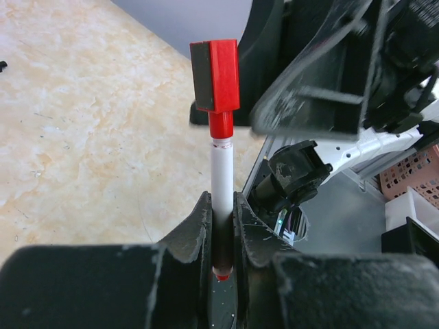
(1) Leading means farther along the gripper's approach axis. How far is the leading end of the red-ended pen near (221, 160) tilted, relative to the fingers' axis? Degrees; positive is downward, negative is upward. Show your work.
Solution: Ends: upper (216, 40); lower (225, 279)
Axis, lower to upper (right, down, forward): (-0.03, -0.90, -0.43)
Fingers: (0.02, -0.76, 0.65)
Result: -66
